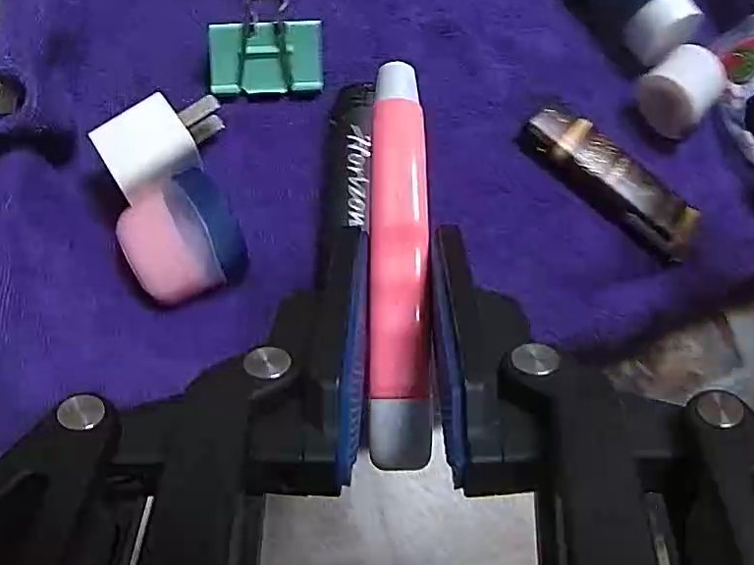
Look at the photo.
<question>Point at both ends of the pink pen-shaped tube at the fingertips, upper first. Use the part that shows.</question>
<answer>(397, 62) and (398, 469)</answer>
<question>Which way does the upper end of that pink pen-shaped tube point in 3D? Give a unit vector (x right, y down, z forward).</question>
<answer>x=0.01, y=-0.98, z=0.20</answer>
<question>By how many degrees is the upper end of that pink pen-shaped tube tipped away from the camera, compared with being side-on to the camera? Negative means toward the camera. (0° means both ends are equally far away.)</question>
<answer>15</answer>
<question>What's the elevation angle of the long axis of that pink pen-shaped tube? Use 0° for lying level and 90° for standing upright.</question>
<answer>6°.</answer>
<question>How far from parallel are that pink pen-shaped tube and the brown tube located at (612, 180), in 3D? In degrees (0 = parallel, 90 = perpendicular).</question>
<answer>46°.</answer>
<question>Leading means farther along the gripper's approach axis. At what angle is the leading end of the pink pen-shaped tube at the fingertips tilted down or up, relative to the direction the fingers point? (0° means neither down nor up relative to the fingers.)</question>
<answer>45° up.</answer>
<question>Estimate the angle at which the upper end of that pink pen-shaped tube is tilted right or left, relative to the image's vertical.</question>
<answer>0°.</answer>
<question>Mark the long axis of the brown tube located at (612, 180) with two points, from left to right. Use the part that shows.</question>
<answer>(533, 114) and (690, 247)</answer>
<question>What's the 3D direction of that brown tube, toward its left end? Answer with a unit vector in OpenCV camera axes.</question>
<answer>x=-0.72, y=-0.69, z=0.12</answer>
